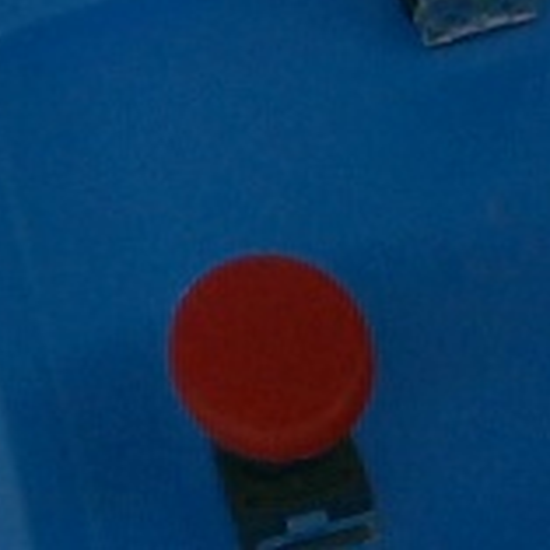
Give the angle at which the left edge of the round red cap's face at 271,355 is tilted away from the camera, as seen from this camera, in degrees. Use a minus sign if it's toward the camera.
1
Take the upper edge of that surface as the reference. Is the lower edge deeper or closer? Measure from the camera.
closer
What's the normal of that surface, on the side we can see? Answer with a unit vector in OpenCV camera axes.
x=-0.01, y=-0.41, z=-0.91
